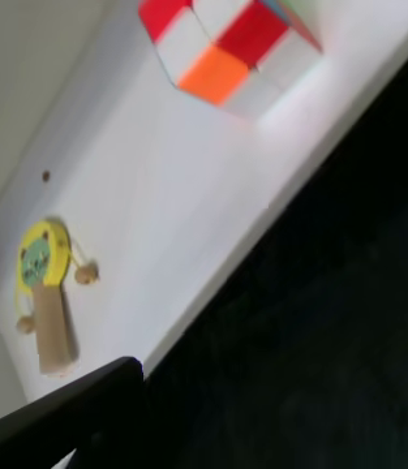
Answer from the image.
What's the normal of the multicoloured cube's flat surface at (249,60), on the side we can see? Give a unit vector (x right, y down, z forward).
[0.34, 0.78, -0.52]
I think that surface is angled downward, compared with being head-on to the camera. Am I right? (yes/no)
Yes.
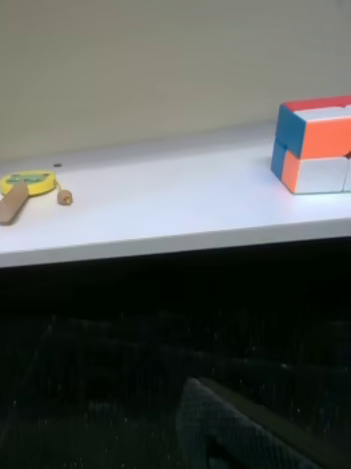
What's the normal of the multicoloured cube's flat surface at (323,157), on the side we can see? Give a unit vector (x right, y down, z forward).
[0.10, 0.45, -0.89]
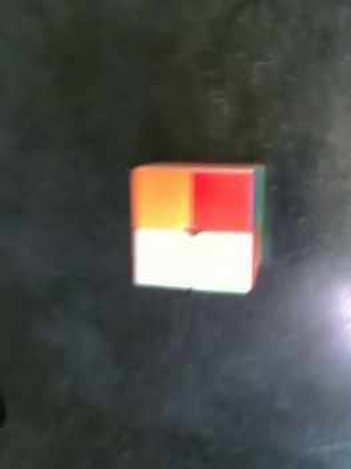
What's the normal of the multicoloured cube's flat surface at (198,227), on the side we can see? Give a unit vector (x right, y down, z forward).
[-0.29, 0.18, -0.94]
